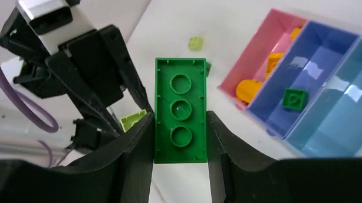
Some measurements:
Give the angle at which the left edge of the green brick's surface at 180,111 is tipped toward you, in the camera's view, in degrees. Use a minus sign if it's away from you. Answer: 0
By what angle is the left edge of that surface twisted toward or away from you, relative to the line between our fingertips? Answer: 3 degrees toward me
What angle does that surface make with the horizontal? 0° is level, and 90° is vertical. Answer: 46 degrees
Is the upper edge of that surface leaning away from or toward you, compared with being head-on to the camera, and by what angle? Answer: 5 degrees away from me
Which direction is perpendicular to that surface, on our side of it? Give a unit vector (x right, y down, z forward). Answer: x=0.00, y=-0.13, z=-0.99
